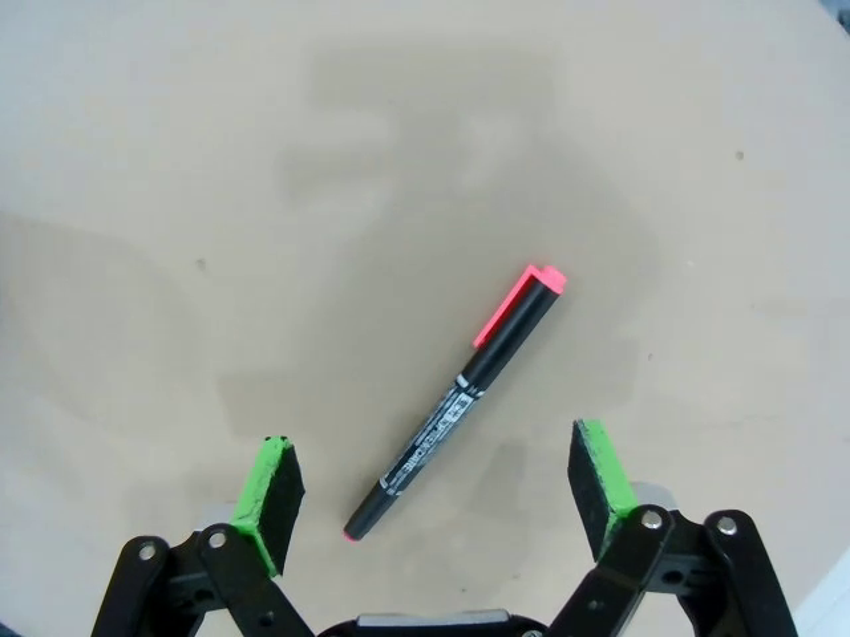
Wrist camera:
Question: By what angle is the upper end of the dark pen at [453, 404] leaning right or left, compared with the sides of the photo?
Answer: 37° right

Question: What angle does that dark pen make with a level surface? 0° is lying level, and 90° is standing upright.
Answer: 1°

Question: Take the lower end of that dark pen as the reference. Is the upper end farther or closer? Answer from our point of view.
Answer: Closer

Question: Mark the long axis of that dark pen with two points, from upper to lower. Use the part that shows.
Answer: [553, 266] and [349, 540]

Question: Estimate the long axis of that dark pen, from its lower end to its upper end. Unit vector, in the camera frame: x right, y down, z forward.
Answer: (0.54, -0.81, -0.23)

